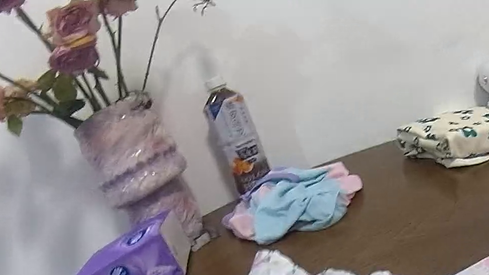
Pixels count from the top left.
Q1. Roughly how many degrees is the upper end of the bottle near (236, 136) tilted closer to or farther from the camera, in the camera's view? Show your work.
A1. Ends: upper (214, 86); lower (258, 187)
Axis, lower to upper (right, down, forward): (-0.40, -0.92, -0.07)
Result: 4° closer

